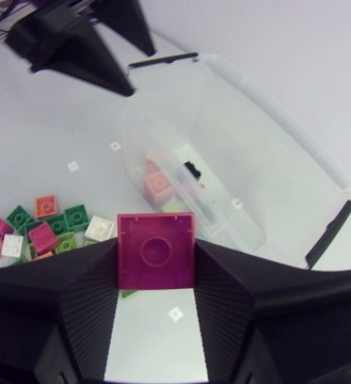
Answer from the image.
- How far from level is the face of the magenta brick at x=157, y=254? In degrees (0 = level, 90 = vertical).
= 26°
